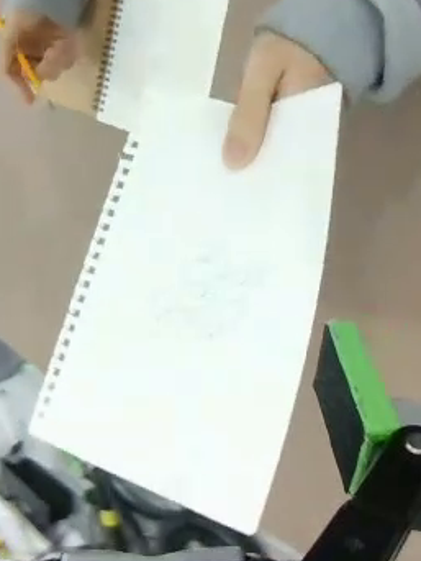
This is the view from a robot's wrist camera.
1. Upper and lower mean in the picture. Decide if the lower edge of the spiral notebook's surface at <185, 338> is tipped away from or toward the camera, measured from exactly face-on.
Toward the camera
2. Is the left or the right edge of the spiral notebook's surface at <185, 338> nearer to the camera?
The right edge
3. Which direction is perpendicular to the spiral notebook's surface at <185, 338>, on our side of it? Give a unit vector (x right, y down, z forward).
(-0.35, -0.26, -0.90)
